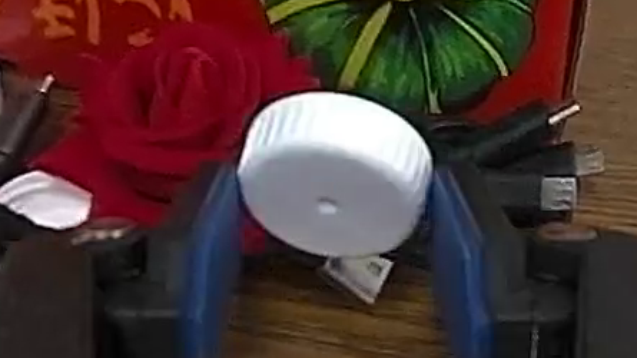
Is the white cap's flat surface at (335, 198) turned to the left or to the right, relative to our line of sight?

to the left

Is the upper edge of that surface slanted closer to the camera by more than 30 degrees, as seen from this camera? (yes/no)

yes

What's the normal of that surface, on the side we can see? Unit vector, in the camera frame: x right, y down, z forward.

x=-0.16, y=0.63, z=-0.76

